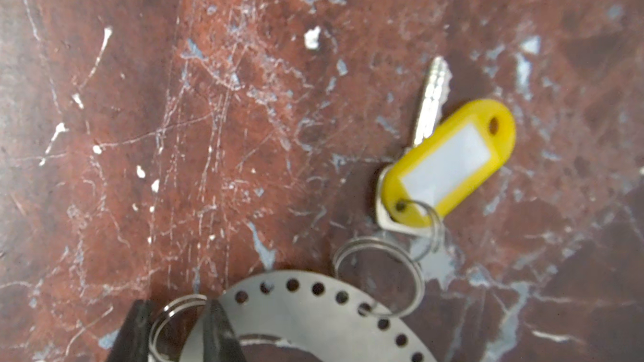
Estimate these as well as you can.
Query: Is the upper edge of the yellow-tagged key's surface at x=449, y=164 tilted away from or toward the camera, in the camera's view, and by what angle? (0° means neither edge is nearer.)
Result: toward the camera by 9°
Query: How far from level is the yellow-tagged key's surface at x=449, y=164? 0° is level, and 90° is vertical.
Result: 1°
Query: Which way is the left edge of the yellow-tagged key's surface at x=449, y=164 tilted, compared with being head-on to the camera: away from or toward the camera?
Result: toward the camera
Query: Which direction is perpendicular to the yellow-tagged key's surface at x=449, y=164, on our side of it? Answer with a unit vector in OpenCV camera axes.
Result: (0.47, 0.18, -0.86)
